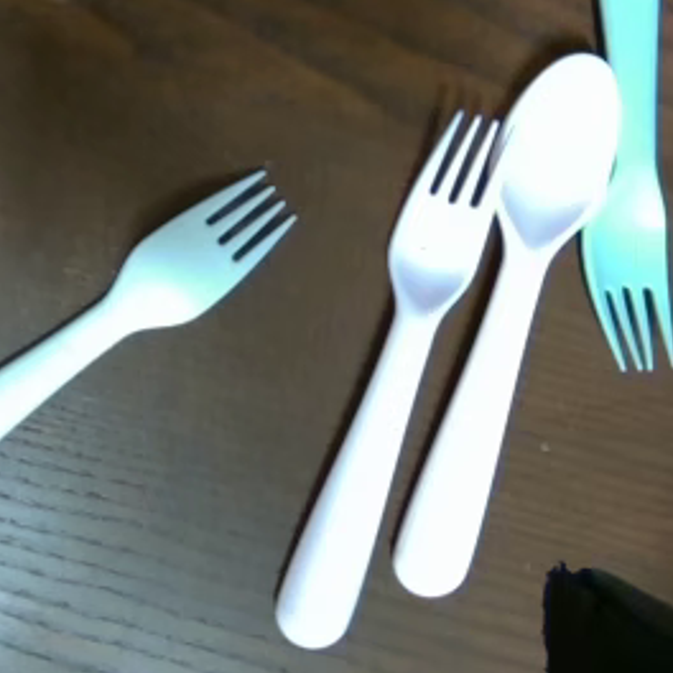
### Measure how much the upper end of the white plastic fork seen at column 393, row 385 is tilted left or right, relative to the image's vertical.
Right by 18 degrees

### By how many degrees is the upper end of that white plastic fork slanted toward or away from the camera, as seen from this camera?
Toward by 4 degrees

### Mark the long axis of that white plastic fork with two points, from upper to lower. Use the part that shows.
column 480, row 118 and column 305, row 648

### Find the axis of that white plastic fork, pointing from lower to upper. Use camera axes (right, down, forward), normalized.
x=0.30, y=-0.95, z=-0.03

